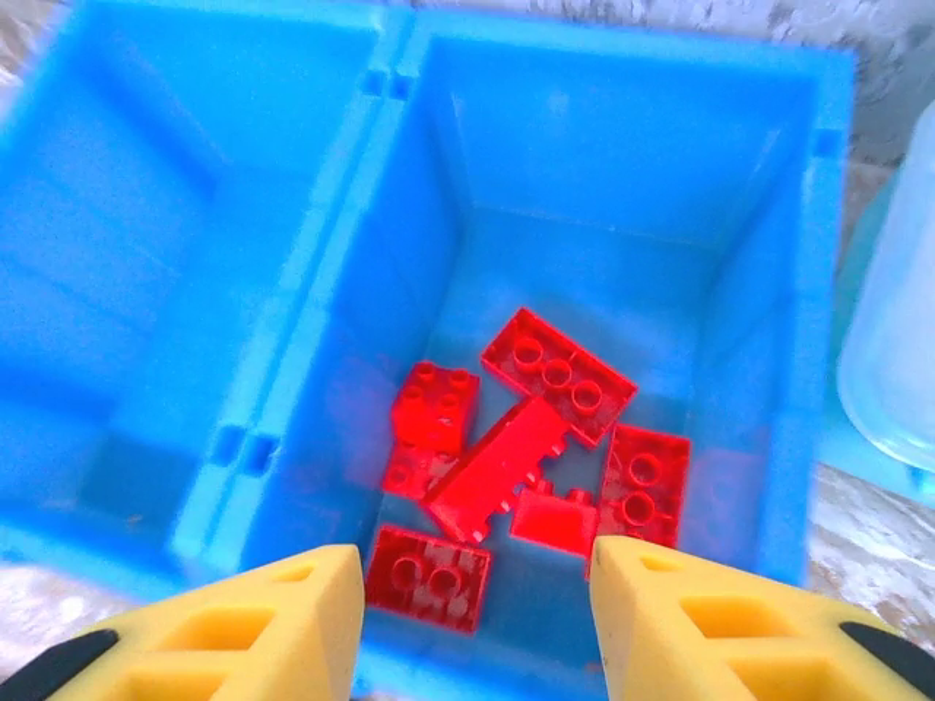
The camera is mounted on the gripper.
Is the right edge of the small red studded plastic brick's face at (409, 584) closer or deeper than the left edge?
closer
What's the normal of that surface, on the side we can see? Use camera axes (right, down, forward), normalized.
(-0.15, -0.19, -0.97)
